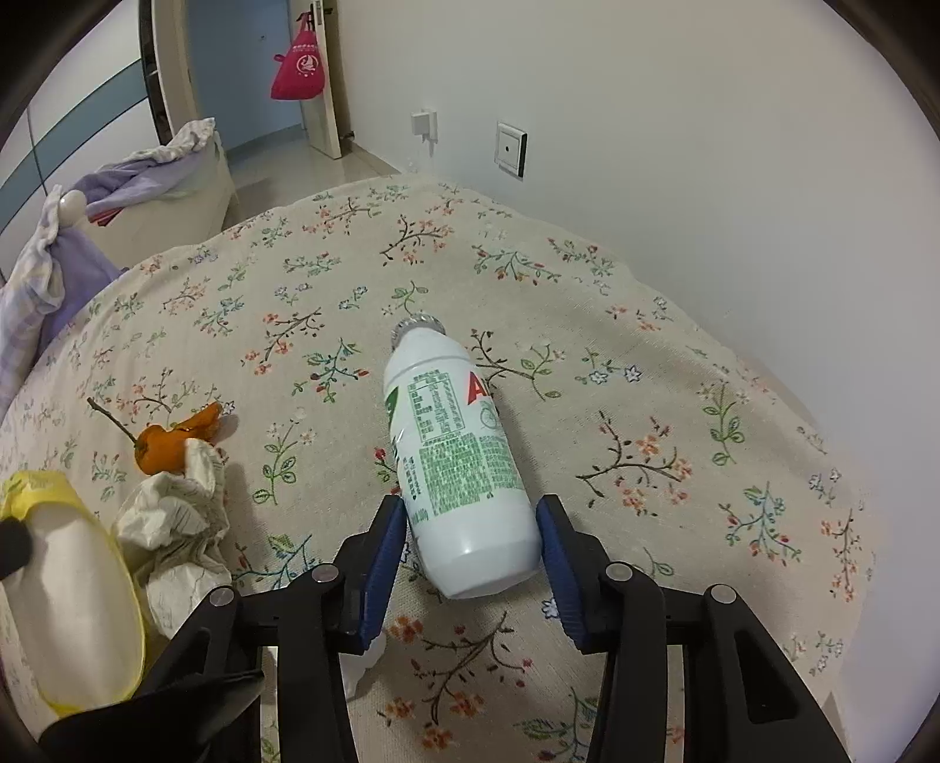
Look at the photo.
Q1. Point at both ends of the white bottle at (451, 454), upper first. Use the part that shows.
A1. (411, 313) and (494, 594)

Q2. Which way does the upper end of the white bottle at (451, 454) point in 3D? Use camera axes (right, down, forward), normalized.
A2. x=-0.27, y=-0.74, z=0.61

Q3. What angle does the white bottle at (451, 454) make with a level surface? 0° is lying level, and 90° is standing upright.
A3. 1°

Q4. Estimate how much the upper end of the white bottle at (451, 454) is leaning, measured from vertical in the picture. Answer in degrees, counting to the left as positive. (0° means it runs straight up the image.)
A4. 16

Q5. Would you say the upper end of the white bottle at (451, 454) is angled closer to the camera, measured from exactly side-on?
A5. no

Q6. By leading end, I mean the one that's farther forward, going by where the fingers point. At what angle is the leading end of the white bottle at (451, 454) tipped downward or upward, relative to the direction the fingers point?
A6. 41° up

